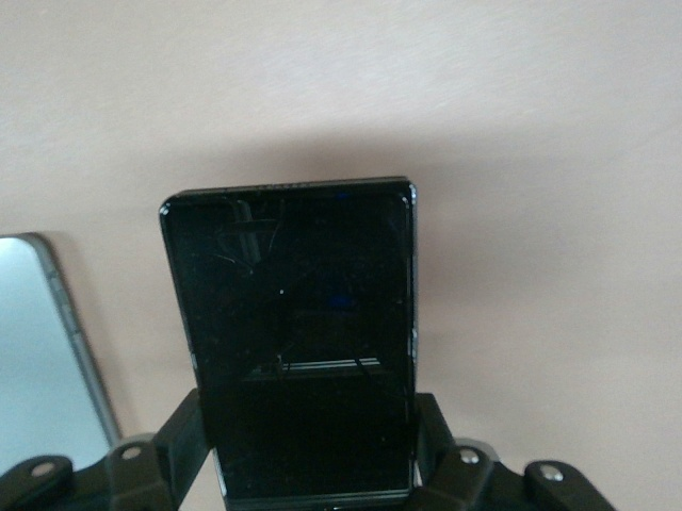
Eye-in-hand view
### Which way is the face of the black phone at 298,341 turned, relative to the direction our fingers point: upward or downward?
down

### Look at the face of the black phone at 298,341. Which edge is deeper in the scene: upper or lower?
lower

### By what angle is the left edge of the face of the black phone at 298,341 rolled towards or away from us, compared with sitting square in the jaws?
away by 1°

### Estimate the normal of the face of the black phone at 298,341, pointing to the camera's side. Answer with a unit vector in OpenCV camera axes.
(-0.02, 0.32, -0.95)

